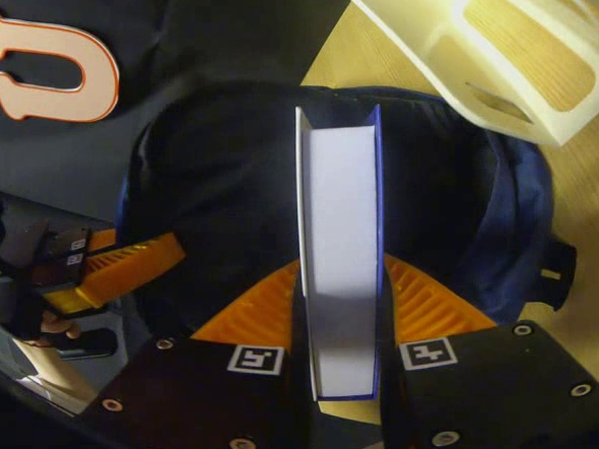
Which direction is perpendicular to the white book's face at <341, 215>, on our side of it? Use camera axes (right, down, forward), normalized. [-0.14, 0.15, -0.98]
